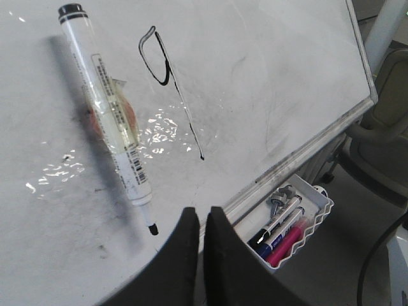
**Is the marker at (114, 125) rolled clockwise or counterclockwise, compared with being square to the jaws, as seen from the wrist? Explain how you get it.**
Ends: upper (68, 4); lower (155, 234)
Axis, lower to upper (right, down, forward): x=-0.31, y=-0.93, z=-0.19
Fingers: x=-0.01, y=-0.39, z=0.92
Result: CCW

